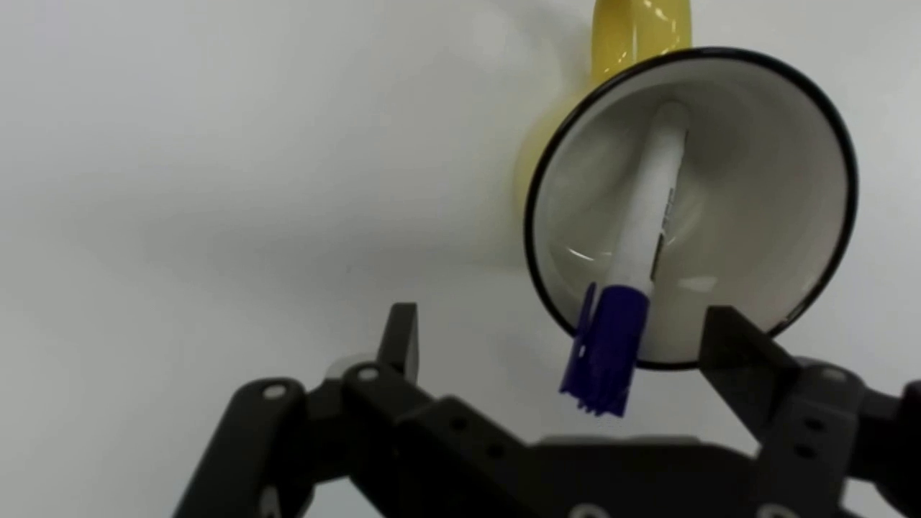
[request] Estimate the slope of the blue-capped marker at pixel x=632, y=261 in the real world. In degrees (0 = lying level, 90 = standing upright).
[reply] 44 degrees
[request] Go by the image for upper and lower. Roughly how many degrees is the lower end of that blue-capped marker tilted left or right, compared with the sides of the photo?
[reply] 15 degrees left
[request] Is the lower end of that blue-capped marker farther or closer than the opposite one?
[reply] Closer
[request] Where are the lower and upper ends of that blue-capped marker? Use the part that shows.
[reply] x=591, y=413 and x=676, y=102
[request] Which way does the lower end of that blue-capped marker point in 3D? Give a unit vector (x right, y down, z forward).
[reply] [-0.37, 0.80, -0.48]
